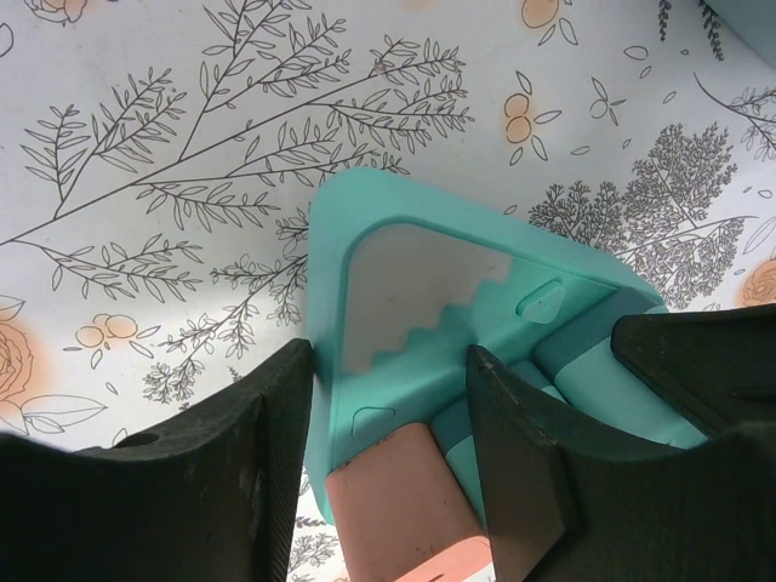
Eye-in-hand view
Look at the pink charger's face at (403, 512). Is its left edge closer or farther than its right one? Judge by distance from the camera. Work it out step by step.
Normal (right, down, forward): (-0.35, -0.56, -0.75)
Result: Farther.
